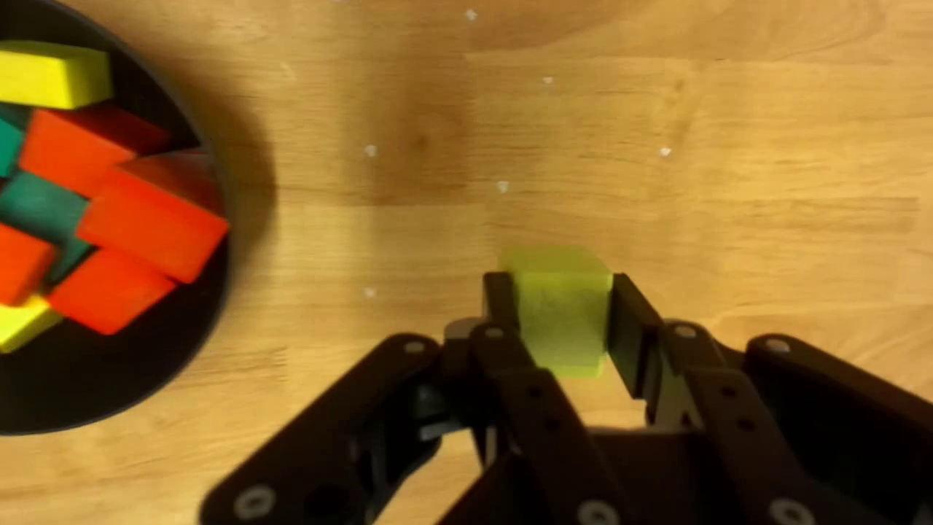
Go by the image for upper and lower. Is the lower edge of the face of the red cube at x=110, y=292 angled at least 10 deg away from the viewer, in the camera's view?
Yes.

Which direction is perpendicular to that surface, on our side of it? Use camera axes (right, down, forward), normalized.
x=0.35, y=0.51, z=-0.78

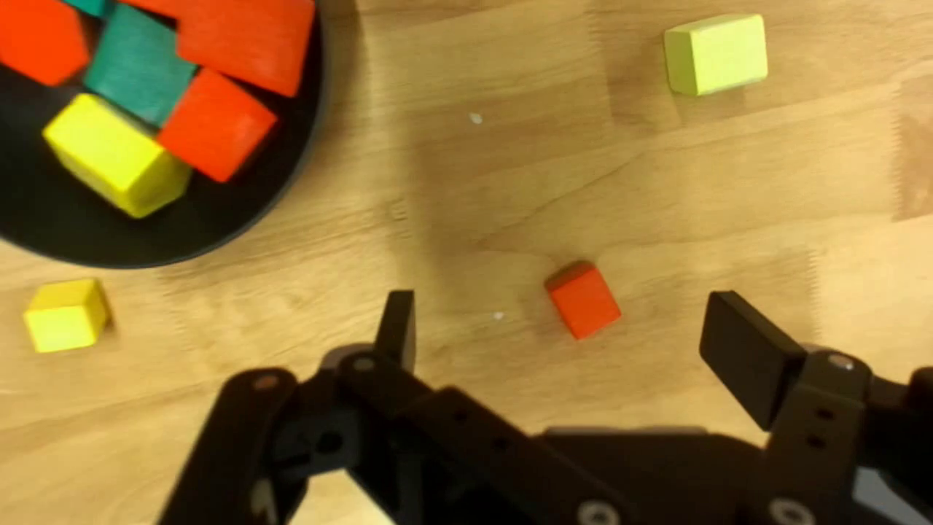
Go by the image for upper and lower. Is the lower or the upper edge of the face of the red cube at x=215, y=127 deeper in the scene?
The lower edge.

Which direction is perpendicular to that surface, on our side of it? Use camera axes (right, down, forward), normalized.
x=0.29, y=0.41, z=-0.86

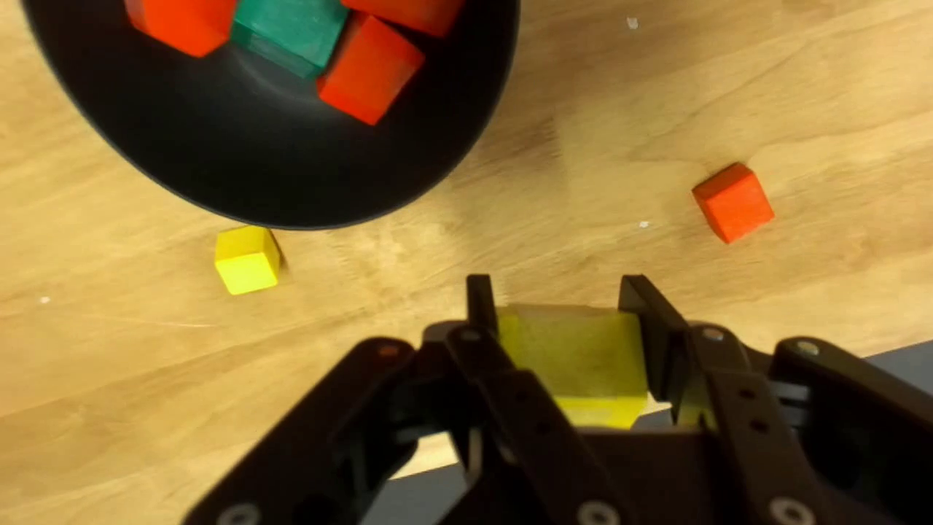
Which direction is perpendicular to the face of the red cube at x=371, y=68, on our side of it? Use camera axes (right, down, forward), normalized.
x=0.25, y=0.56, z=-0.79

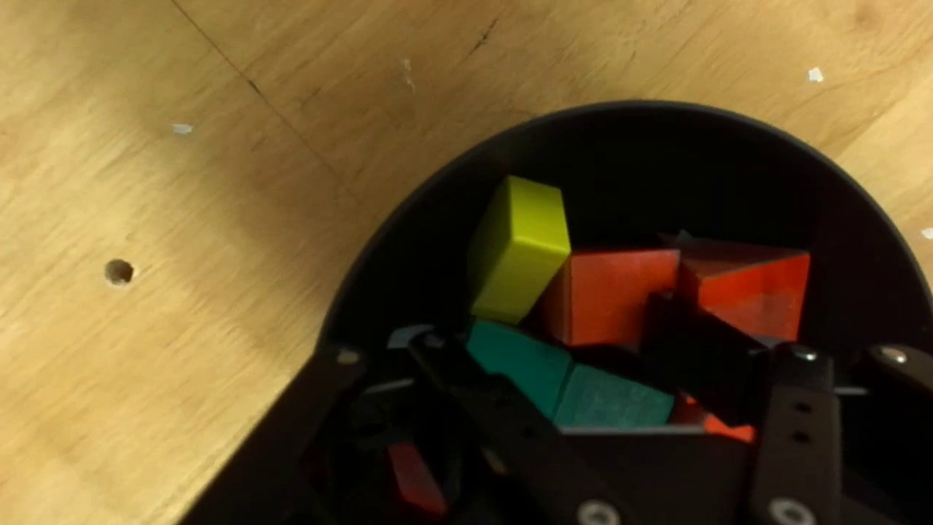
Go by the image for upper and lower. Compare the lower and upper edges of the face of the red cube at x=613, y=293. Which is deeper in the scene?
The lower edge.

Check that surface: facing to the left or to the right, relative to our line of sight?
To the right.

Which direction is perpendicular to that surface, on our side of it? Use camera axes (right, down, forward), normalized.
x=0.12, y=0.17, z=-0.98

